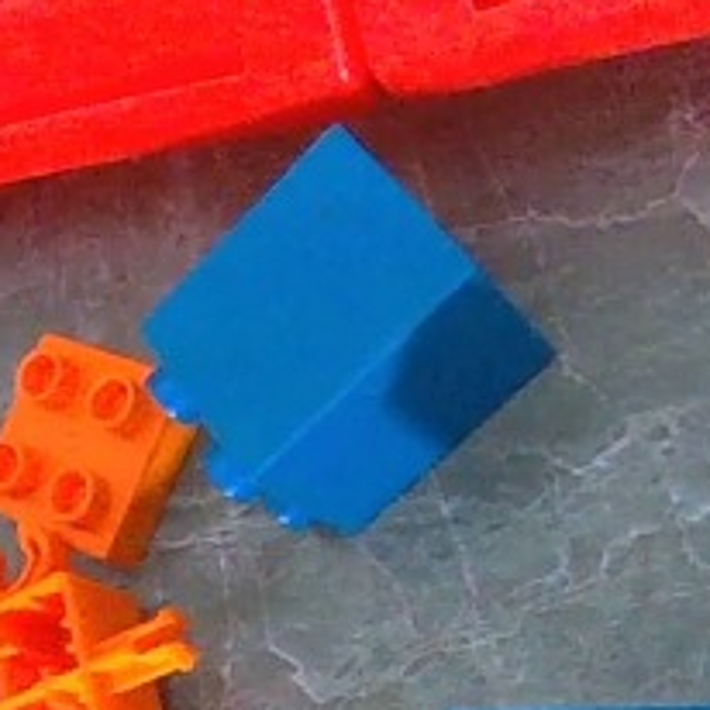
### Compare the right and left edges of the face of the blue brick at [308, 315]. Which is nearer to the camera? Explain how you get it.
Normal (right, down, forward): (-0.43, -0.33, -0.84)
Result: The right edge.

